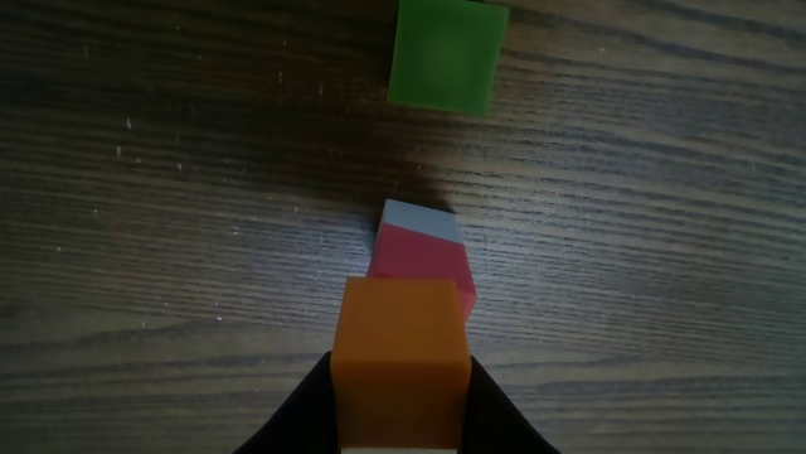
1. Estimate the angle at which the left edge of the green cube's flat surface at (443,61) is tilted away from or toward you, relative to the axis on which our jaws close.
toward by 3 degrees
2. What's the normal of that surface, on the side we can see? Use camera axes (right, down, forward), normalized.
(0.02, 0.41, -0.91)
